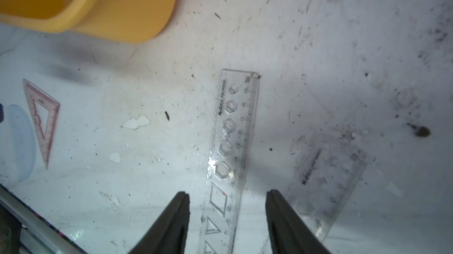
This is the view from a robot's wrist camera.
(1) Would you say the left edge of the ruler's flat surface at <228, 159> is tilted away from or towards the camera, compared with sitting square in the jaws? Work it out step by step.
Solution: Normal (right, down, forward): [-0.31, 0.15, -0.94]
Line between the fingertips: [1.00, 0.01, 0.00]
Result: Away
